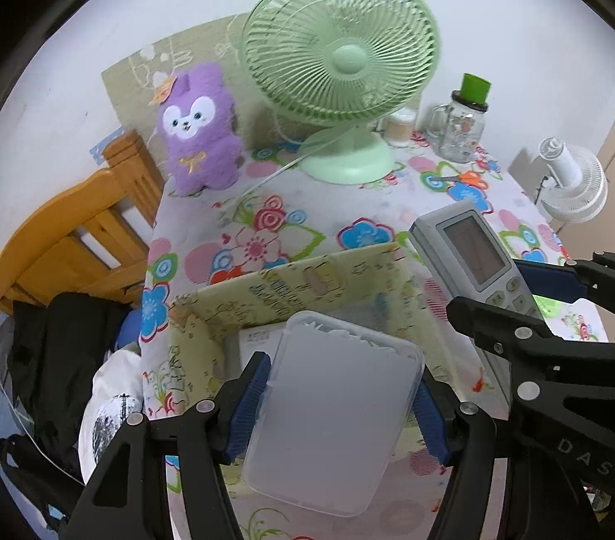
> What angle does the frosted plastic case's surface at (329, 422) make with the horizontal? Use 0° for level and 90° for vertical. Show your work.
Normal (right, down, forward): [-0.10, -0.28, -0.95]
Up: [-0.09, -0.52, -0.85]
Result: 15 degrees.
